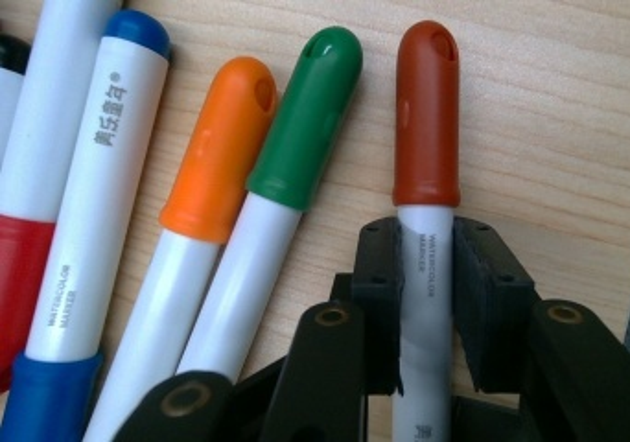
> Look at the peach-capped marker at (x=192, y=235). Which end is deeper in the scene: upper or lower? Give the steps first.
Ends: upper (x=256, y=60); lower (x=116, y=441)
Axis, lower to upper (right, down, forward): x=0.34, y=-0.94, z=-0.08
Result: Lower.
